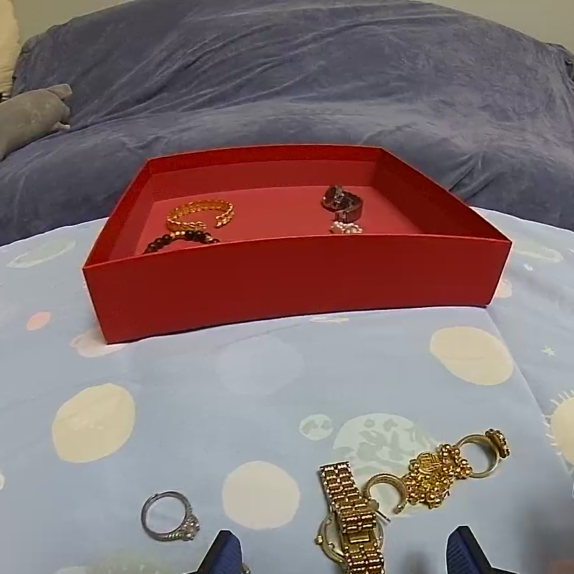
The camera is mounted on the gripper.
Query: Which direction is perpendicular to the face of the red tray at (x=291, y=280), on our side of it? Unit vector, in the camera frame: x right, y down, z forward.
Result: (0.17, 0.53, -0.83)
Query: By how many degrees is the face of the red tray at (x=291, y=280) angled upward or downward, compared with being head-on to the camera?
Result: down by 32 degrees
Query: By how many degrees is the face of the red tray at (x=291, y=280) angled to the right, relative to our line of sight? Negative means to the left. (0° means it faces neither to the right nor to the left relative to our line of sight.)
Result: 12
